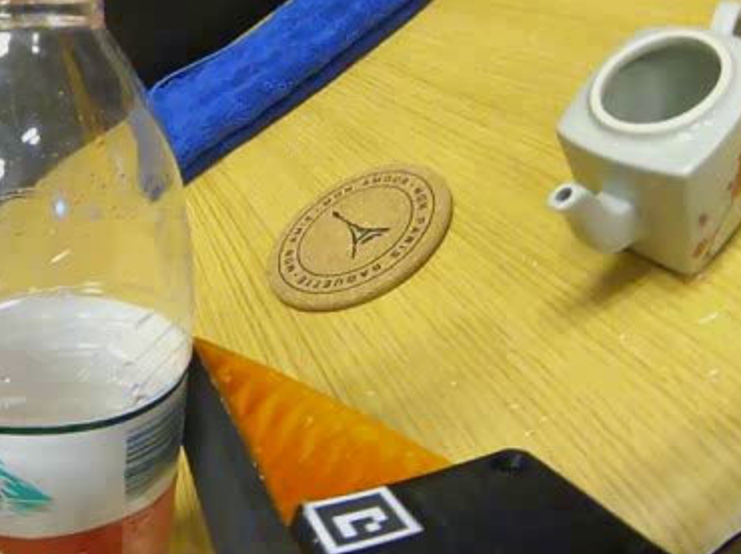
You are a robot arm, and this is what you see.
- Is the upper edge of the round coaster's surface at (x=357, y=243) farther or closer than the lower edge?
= farther
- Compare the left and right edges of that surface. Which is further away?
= left
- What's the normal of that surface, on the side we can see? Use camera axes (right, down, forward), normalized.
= x=-0.42, y=-0.62, z=-0.66
